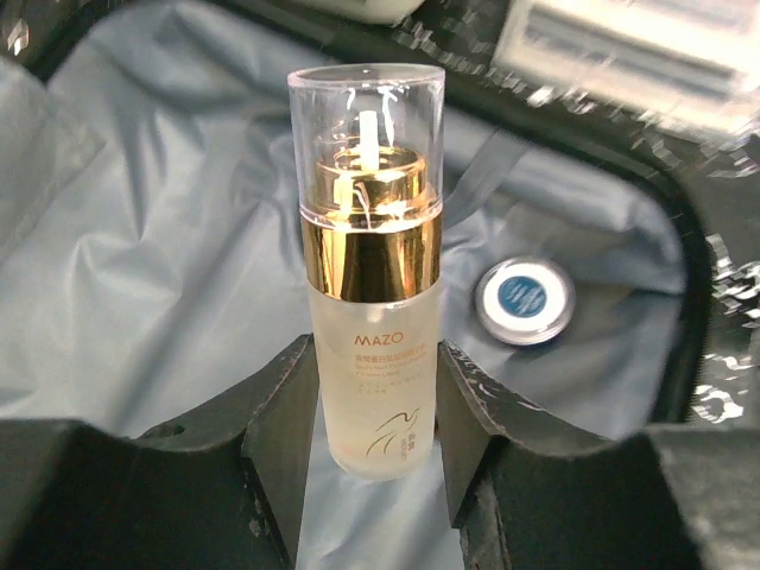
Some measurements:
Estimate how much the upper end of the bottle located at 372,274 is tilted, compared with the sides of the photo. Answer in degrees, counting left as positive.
2
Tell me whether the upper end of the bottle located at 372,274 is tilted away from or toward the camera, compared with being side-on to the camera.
Toward
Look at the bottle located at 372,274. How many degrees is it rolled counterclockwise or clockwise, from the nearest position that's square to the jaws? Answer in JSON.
{"direction": "counterclockwise", "degrees": 2}
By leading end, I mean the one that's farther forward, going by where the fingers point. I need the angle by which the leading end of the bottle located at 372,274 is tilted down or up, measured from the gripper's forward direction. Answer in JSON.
{"direction": "up", "degrees": 68}
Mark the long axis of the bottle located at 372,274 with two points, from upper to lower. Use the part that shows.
366,64 and 378,479
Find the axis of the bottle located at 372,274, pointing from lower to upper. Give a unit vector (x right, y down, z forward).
(-0.02, -0.89, -0.45)
